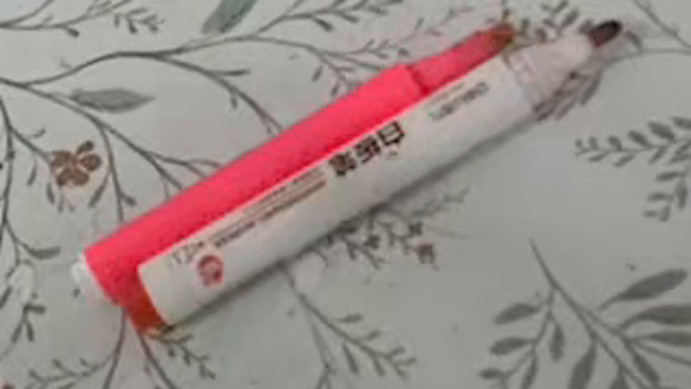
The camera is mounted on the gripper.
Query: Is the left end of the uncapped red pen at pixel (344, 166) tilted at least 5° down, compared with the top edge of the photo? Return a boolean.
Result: true
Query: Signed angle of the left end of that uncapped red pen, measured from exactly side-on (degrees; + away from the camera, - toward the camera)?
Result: 0
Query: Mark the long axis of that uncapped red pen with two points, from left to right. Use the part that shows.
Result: (100, 303) and (616, 13)
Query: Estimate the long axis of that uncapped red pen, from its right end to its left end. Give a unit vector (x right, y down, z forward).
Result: [-0.88, 0.48, 0.00]
